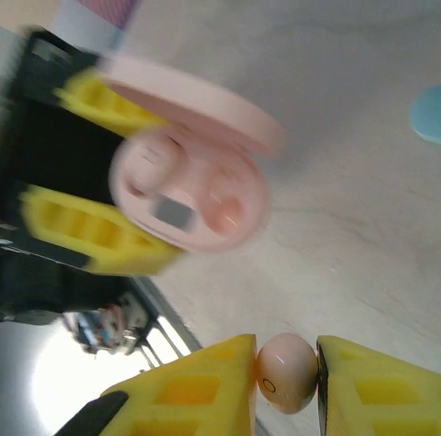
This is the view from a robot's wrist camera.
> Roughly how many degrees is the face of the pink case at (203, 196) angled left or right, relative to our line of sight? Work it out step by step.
Normal (right, down, forward): x=-0.28, y=-0.08, z=-0.96
Result: left by 19°
